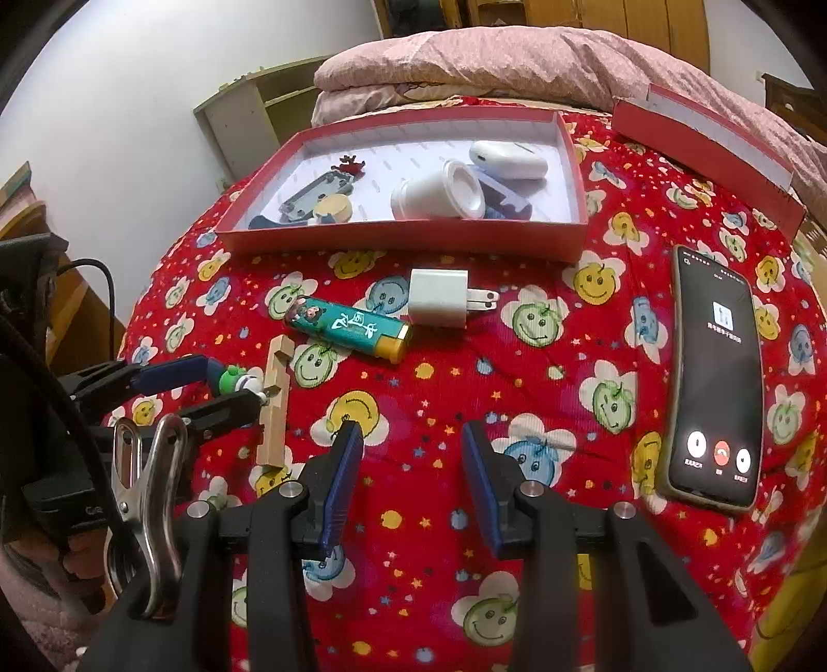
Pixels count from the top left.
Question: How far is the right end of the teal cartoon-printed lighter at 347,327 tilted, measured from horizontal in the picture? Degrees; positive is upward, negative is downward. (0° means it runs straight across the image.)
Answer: -20

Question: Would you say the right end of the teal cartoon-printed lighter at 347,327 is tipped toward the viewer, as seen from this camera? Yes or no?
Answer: yes

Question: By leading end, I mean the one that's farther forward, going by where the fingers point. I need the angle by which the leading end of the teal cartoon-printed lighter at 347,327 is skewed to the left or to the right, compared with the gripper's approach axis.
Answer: to the left by 66 degrees

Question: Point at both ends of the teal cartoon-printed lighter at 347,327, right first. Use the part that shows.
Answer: 405,348 and 288,306

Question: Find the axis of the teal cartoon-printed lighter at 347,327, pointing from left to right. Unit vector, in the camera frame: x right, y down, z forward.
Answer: (0.89, 0.30, -0.35)

